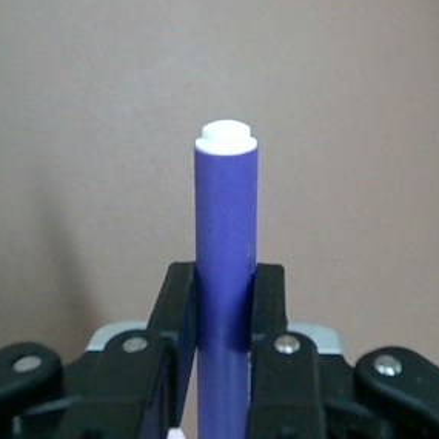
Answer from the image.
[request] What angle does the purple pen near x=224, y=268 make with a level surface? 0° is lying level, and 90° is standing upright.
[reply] 19 deg
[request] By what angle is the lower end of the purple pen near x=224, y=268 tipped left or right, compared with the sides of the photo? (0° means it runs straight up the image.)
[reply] 0 deg
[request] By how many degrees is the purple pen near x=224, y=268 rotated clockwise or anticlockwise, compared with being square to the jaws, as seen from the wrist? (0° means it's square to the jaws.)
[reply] clockwise by 2 deg
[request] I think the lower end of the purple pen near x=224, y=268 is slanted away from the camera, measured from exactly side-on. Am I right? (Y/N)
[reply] Y
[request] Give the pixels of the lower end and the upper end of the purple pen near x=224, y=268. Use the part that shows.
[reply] x=223, y=438 and x=225, y=120
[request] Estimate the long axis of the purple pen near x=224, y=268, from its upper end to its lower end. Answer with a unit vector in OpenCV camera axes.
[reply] [0.00, 0.93, 0.37]
